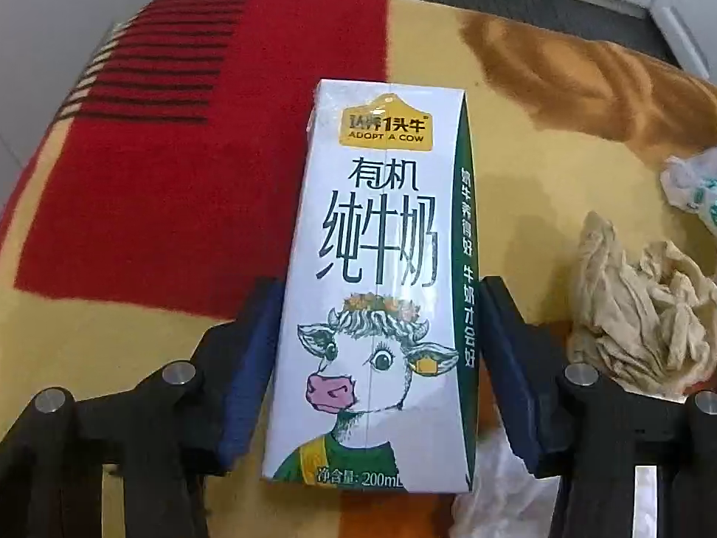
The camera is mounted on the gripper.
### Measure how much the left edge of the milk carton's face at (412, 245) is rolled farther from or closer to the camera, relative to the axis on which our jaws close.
closer by 2°

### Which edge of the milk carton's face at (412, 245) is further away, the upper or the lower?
upper

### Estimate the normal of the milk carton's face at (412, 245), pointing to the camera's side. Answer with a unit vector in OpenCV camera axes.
(0.00, -0.35, -0.94)

